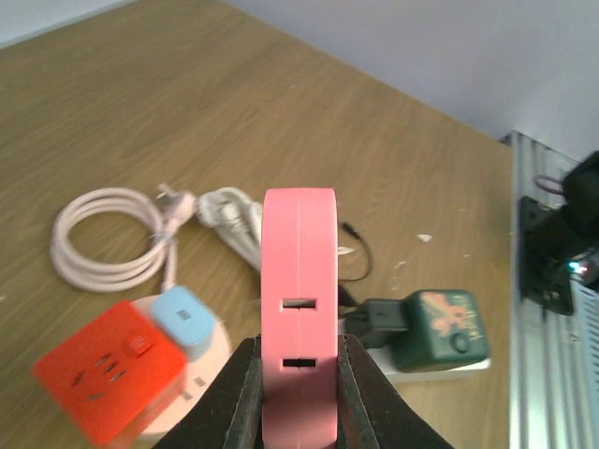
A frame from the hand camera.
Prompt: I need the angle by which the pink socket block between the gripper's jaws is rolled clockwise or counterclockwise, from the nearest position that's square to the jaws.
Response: 1° CW

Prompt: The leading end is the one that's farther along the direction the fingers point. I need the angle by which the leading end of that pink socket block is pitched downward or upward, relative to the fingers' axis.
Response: 60° up

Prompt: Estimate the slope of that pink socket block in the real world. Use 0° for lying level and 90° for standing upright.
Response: 32°

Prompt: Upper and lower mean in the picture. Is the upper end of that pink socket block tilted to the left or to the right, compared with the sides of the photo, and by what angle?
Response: 0°

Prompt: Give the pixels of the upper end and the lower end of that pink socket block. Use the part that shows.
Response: (300, 189) and (301, 448)

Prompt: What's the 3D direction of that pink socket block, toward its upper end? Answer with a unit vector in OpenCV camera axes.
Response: [0.00, -1.00, 0.10]

